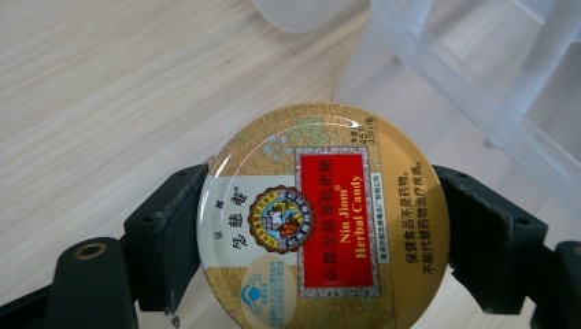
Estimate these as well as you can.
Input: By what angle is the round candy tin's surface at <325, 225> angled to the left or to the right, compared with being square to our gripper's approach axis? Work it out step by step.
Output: Normal (right, down, forward): x=0.00, y=-0.21, z=-0.98
Fingers: x=0.00, y=-0.30, z=0.95
Result: 0°
